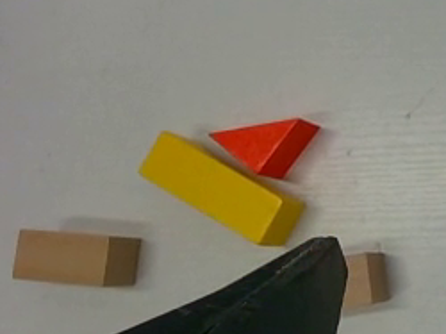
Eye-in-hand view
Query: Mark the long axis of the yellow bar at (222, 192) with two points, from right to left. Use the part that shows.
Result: (291, 231) and (149, 150)
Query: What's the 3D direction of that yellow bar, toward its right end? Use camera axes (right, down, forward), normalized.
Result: (0.75, 0.45, -0.49)
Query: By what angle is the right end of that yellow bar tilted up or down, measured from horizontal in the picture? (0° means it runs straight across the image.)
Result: 30° down
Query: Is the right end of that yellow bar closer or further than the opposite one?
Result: closer
